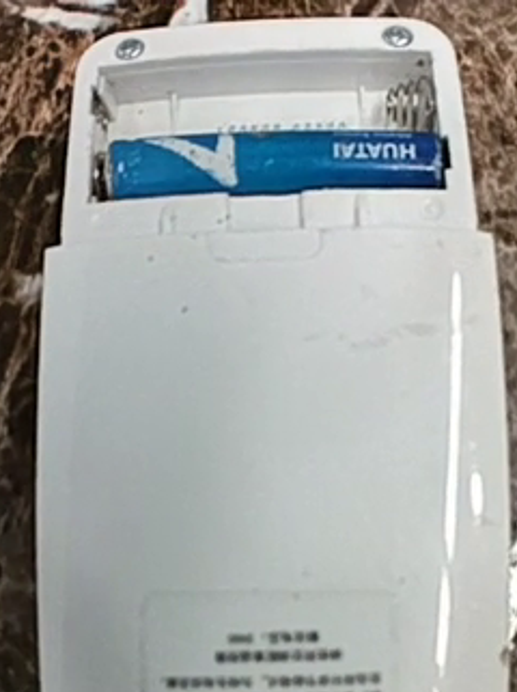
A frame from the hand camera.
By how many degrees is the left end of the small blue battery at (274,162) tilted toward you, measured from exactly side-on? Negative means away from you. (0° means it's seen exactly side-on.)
-2
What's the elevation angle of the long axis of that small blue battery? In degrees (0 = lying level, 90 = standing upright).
1 degree.
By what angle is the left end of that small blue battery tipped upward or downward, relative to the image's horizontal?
2 degrees down.
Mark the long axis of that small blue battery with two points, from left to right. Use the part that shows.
(106,173) and (442,163)
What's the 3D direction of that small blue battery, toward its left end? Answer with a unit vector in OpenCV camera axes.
(-1.00, 0.02, 0.06)
